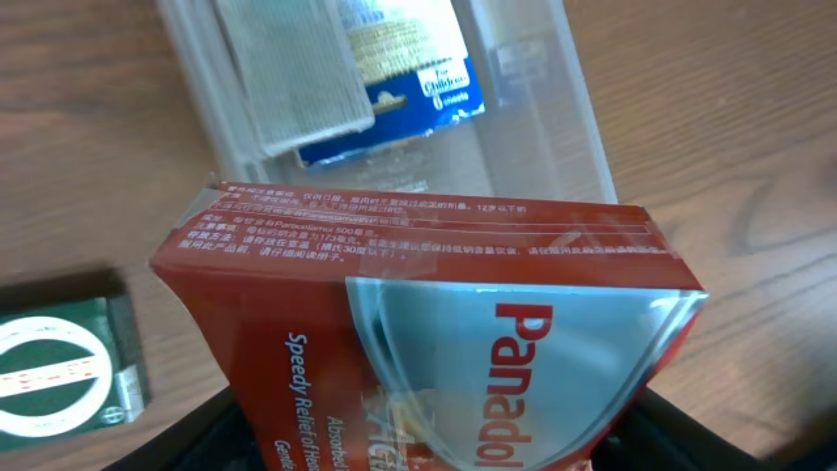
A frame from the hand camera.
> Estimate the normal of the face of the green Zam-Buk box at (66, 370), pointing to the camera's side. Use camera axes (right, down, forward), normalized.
(0.19, 0.06, -0.98)
